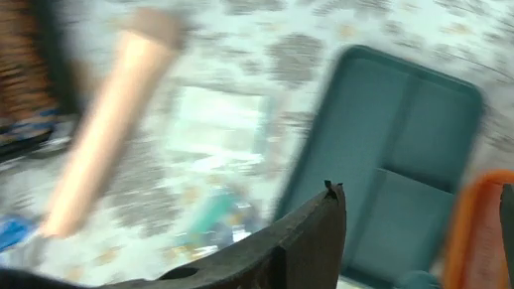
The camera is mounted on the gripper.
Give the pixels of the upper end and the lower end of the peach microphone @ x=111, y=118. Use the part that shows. x=164, y=11 and x=53, y=237
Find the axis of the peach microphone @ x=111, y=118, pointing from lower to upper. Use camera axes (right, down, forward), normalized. [0.40, -0.91, -0.09]
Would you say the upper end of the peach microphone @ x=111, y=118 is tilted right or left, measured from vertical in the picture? Right
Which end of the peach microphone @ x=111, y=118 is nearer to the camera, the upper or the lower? The upper end
